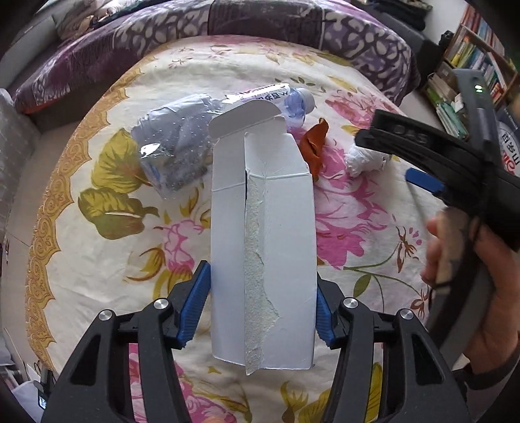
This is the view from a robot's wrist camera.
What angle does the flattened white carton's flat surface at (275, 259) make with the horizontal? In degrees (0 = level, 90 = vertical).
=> 14°
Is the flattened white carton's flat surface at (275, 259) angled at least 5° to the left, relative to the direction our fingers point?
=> yep
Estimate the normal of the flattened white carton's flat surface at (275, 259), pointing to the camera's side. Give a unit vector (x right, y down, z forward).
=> (-0.17, -0.28, -0.94)
